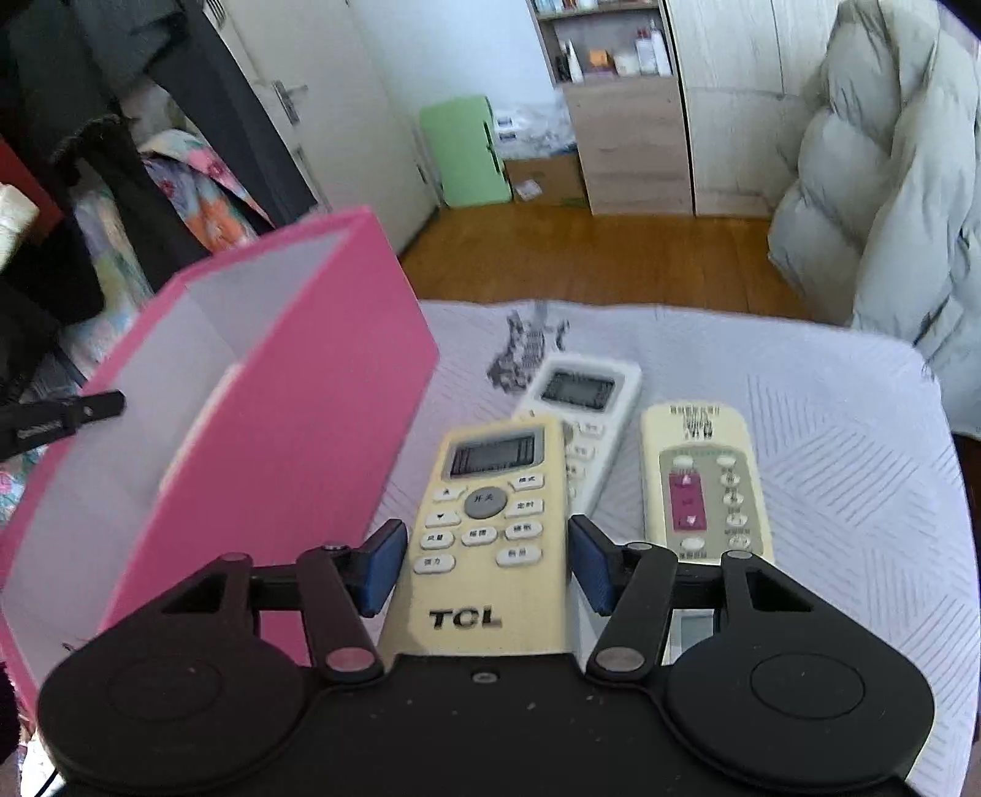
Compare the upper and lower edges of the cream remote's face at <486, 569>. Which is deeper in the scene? The upper edge
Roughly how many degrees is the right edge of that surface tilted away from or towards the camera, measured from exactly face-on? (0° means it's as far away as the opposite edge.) 13° towards the camera
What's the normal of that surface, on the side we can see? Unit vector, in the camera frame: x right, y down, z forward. x=-0.18, y=-0.83, z=-0.53
